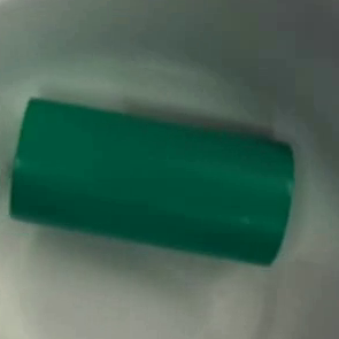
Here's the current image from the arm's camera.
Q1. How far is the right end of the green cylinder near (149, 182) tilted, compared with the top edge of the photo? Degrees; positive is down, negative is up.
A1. 11

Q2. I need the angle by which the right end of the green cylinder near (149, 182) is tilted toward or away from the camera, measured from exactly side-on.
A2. away from the camera by 4 degrees

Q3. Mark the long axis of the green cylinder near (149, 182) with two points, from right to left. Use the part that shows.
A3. (290, 210) and (14, 155)

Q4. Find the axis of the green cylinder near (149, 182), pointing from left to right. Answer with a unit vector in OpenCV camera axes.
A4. x=0.98, y=0.19, z=0.09

